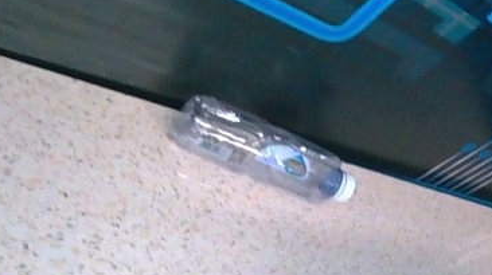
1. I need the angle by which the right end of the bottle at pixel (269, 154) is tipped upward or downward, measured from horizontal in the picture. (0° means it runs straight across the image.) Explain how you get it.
Ends: right (353, 192); left (179, 113)
Result: 24° down
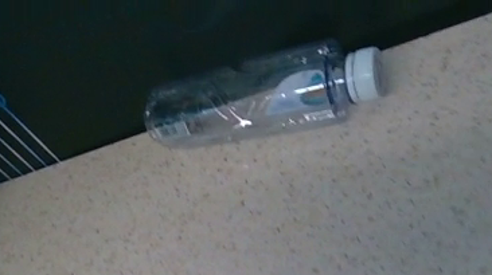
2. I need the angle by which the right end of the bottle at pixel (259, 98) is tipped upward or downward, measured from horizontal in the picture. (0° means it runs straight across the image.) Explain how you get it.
Ends: right (381, 73); left (145, 121)
Result: 11° up
